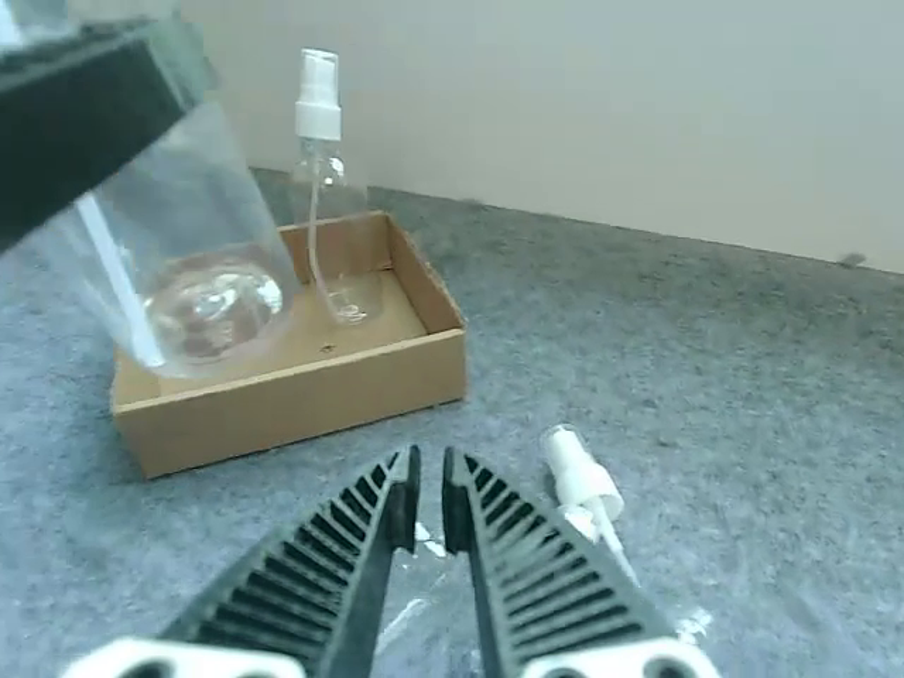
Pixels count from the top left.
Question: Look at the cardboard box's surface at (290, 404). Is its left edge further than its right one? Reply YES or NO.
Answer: NO

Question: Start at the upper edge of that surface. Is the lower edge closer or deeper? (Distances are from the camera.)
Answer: Deeper.

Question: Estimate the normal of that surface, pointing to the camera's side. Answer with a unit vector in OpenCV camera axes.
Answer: [0.31, 0.57, -0.76]

